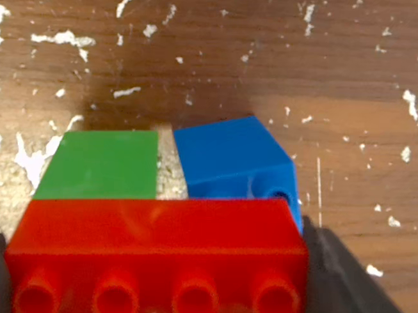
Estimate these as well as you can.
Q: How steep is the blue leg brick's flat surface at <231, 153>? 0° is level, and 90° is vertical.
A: 89 degrees
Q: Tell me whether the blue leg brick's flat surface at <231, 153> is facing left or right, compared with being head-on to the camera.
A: left
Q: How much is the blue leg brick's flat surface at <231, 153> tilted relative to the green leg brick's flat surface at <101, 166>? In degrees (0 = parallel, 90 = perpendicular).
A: 11 degrees
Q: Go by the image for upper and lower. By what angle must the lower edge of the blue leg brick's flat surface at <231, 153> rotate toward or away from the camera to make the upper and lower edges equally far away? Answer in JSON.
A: {"turn": "away", "degrees": 64}
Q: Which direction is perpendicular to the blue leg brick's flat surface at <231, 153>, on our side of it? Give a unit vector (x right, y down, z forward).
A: x=-0.12, y=-0.89, z=-0.44
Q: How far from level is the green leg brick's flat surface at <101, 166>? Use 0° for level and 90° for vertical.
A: 86 degrees
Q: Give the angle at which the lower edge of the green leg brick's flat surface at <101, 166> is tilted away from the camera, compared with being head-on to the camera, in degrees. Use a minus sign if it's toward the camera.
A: -62
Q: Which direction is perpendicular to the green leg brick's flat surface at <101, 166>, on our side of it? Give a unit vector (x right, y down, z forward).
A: x=0.07, y=-0.89, z=-0.45
